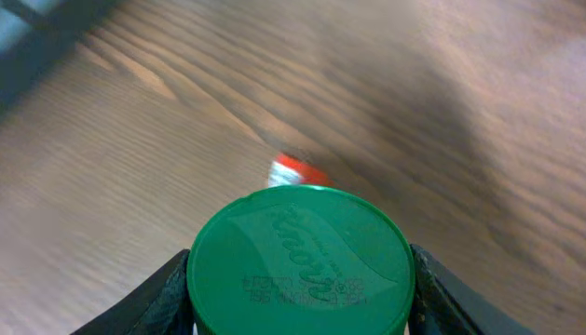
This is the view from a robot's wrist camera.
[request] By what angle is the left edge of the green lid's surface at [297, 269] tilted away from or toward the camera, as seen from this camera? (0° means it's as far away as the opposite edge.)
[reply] 2 degrees toward.
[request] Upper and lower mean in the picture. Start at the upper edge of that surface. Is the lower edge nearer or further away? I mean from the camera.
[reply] Nearer.
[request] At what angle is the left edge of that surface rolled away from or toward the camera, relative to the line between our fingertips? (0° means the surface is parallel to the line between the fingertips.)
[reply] 2 degrees toward.
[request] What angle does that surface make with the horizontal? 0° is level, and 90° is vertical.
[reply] 29 degrees.
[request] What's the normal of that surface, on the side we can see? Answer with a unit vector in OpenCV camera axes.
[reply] [0.03, -0.71, -0.70]
